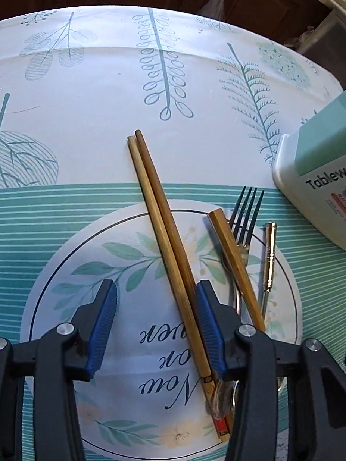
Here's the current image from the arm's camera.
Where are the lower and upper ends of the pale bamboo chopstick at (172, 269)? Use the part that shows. (213, 401) and (129, 136)
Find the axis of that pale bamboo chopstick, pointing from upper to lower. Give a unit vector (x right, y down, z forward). [0.31, 0.95, -0.08]
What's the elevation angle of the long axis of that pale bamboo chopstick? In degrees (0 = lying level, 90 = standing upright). 1°
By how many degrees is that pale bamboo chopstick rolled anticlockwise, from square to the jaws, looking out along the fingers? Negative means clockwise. 19
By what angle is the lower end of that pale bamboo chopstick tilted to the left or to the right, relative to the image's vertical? to the right by 18°
